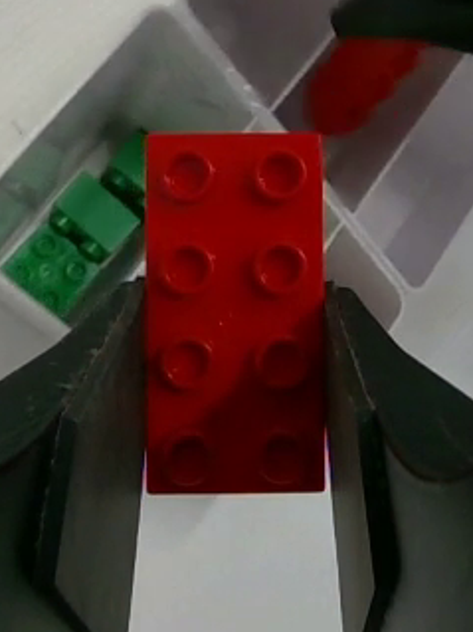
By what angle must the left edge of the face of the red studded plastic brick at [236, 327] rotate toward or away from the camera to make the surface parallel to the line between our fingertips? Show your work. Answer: Normal (right, down, forward): (-0.02, 0.03, -1.00)
Line between the fingertips: (1.00, -0.01, -0.05)
Result: turn it 2° away from the camera
